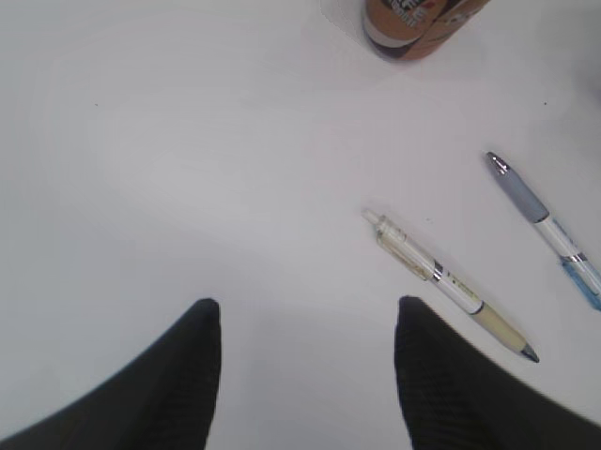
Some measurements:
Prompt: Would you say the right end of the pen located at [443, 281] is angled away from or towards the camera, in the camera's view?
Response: away from the camera

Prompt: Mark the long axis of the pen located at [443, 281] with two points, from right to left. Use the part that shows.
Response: [538, 361] and [362, 212]

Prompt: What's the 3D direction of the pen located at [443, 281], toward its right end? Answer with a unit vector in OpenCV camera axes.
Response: (0.76, 0.64, 0.11)

